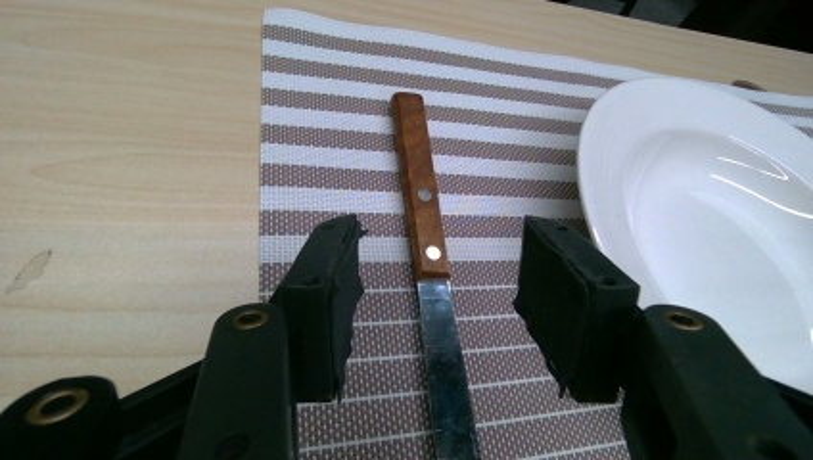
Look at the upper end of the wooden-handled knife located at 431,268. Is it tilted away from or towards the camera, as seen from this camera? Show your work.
Ends: upper 406,91; lower 457,459
Axis, lower to upper (right, down, forward): x=-0.10, y=-0.88, z=0.46
Result: away
